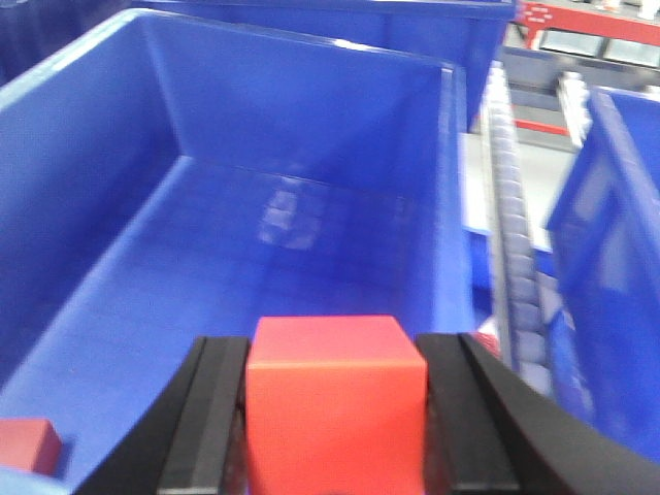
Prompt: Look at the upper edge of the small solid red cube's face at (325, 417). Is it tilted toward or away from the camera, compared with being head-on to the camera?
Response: toward

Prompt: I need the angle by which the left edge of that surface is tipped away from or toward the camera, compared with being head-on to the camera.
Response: toward by 4 degrees

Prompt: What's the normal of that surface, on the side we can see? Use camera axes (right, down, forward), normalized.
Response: [0.06, 0.33, -0.94]

